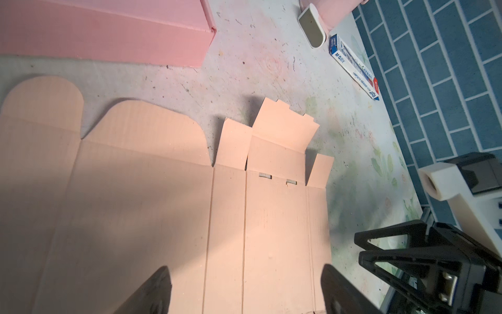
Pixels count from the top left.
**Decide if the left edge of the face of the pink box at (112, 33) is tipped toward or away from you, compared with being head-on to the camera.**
Toward.

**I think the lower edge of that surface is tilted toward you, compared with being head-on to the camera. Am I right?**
Nope.

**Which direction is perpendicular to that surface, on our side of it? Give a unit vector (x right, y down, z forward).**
[0.37, 0.92, -0.13]

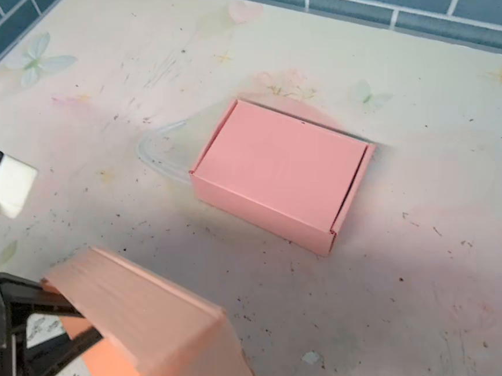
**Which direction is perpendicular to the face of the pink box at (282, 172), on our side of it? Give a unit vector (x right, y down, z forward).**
[-0.05, -0.53, -0.85]

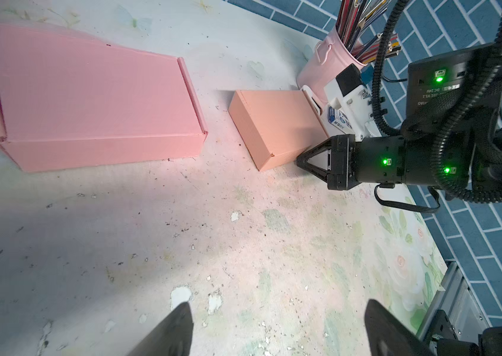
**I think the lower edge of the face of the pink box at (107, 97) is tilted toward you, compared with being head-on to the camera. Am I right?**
Yep.

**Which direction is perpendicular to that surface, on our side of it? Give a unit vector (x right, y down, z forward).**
[0.44, -0.41, -0.80]

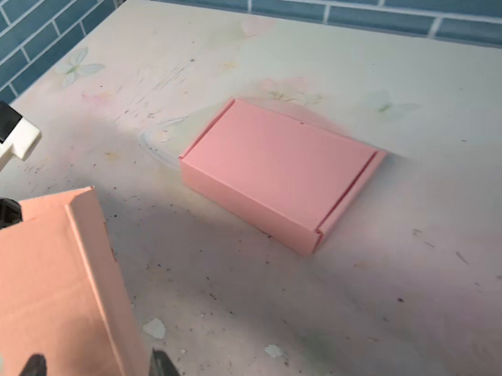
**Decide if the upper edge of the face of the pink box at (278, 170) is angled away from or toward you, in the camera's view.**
Away.

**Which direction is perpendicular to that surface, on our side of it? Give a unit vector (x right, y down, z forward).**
[0.03, -0.57, -0.82]

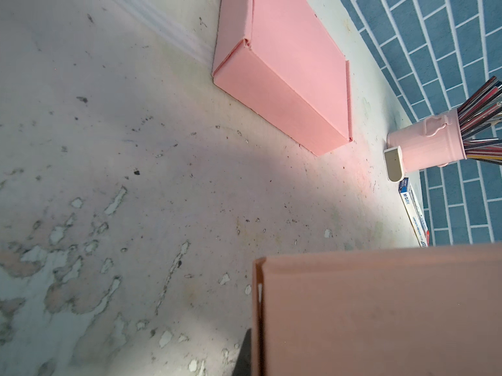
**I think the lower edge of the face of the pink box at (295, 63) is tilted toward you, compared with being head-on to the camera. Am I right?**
Yep.

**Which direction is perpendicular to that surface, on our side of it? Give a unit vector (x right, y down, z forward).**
[0.65, -0.20, -0.74]

